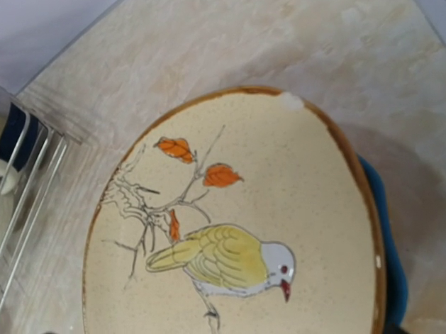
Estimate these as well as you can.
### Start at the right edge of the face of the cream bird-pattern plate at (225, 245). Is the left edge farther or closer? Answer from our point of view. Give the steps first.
Normal (right, down, forward): (-0.64, -0.26, -0.72)
Result: farther

